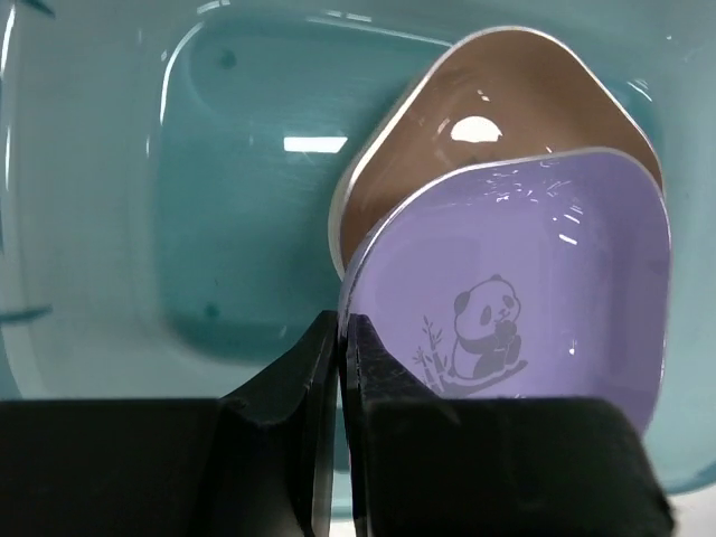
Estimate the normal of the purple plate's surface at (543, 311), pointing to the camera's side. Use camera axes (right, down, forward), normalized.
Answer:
x=0.23, y=0.20, z=-0.95
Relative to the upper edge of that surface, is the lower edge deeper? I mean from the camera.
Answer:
yes
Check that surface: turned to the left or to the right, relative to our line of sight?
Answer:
to the right
